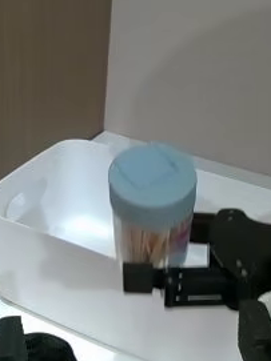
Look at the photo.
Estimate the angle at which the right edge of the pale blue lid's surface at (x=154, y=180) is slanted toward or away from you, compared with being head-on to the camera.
0 deg
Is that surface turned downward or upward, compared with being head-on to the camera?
upward
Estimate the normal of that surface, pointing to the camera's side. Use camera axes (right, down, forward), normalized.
(-0.02, -0.65, -0.76)
